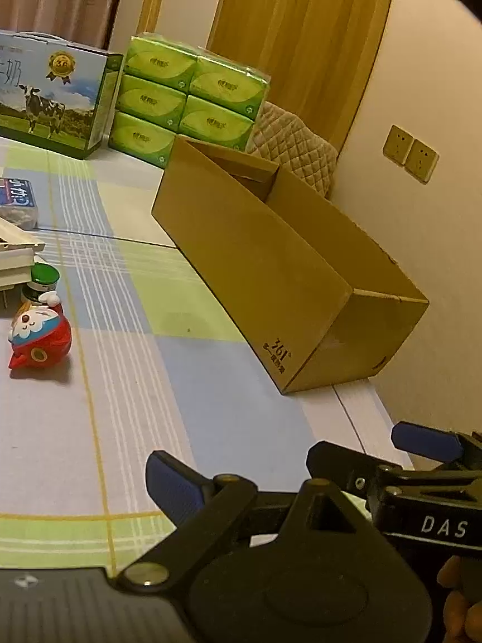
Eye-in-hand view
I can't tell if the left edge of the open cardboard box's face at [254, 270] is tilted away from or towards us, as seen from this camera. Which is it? Away.
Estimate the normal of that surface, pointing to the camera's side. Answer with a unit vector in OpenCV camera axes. [-0.74, 0.04, -0.67]
